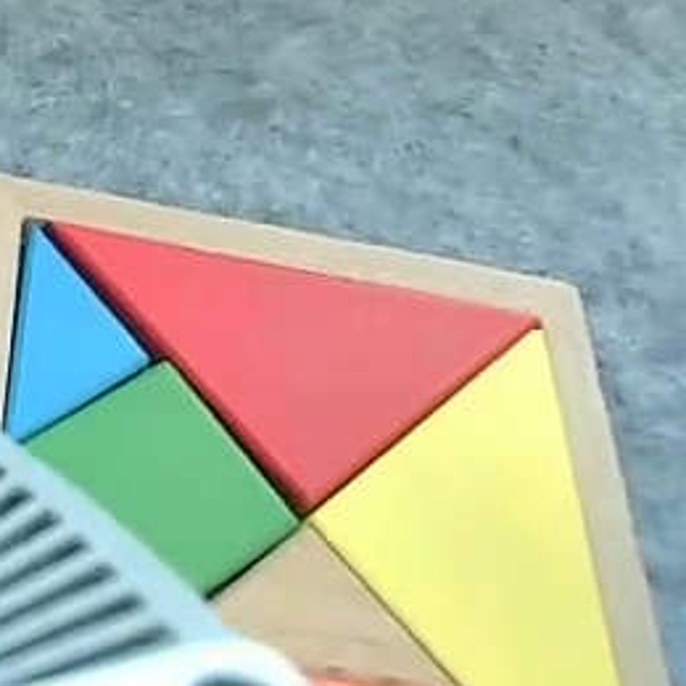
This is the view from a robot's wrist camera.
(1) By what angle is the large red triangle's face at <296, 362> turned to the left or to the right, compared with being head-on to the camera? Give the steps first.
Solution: Normal (right, down, forward): x=0.40, y=-0.51, z=-0.76
Result: To the right by 25°.
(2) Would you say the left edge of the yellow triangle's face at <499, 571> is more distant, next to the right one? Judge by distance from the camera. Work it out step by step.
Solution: Normal (right, down, forward): x=0.42, y=-0.50, z=-0.76
Result: No.
